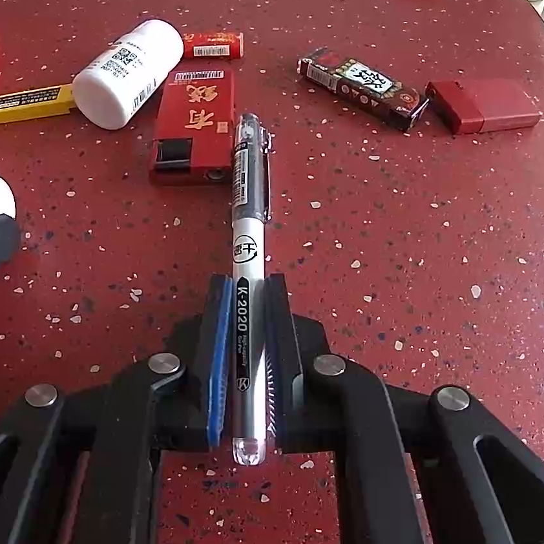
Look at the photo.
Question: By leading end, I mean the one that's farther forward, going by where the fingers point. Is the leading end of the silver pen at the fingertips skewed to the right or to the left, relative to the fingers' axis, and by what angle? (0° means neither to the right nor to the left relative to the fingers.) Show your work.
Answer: Ends: upper (249, 113); lower (249, 464)
Axis, lower to upper (right, down, forward): [-0.03, -0.88, 0.47]
Fingers: [-0.06, -0.46, 0.89]
Result: 0 deg

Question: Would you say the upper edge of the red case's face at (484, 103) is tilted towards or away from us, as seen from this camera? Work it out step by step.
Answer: Normal (right, down, forward): [0.06, -0.43, -0.90]
Result: Away from us

